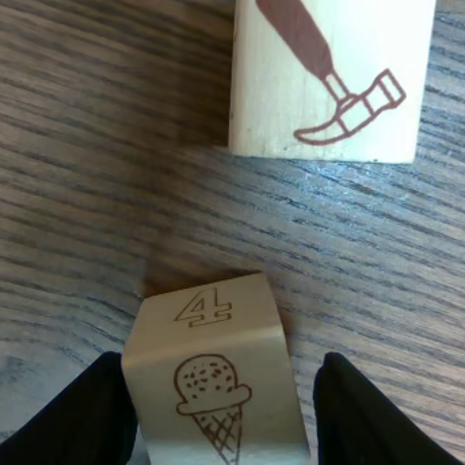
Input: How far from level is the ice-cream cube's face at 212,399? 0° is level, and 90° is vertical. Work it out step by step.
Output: Normal (right, down, forward): [0.03, 0.20, -0.98]
Up: [0.03, 0.23, -0.97]
Result: 2 degrees
